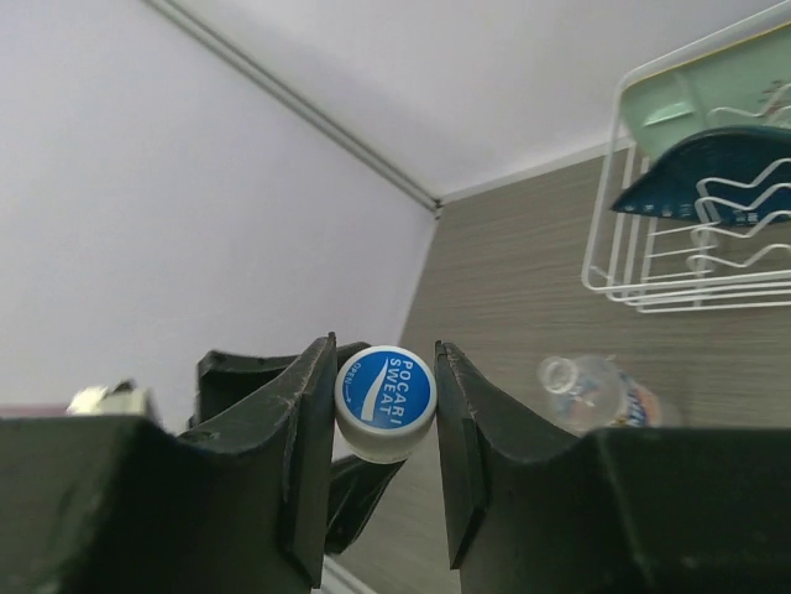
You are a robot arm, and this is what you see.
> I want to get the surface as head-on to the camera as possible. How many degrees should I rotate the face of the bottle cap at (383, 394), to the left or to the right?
Turn it 9 deg left.
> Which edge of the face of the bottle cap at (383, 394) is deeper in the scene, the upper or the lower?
Upper.
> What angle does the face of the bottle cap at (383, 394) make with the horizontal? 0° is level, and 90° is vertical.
57 deg.
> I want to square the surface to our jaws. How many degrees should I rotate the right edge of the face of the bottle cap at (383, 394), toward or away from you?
Turn it 9 deg toward me.
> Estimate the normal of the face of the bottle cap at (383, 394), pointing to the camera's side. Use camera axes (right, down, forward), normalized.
x=0.15, y=-0.63, z=-0.76
